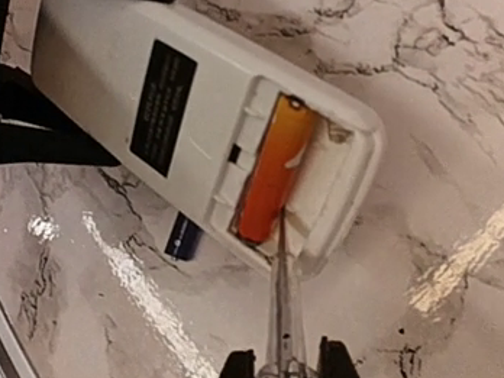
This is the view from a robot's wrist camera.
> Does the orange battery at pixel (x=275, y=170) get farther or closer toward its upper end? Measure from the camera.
Closer
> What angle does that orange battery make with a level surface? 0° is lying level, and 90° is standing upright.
40°
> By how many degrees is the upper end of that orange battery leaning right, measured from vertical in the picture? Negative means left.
19
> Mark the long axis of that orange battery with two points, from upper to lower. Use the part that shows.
(x=299, y=99) and (x=250, y=242)
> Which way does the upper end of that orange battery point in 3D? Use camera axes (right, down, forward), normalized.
(0.26, -0.81, -0.53)
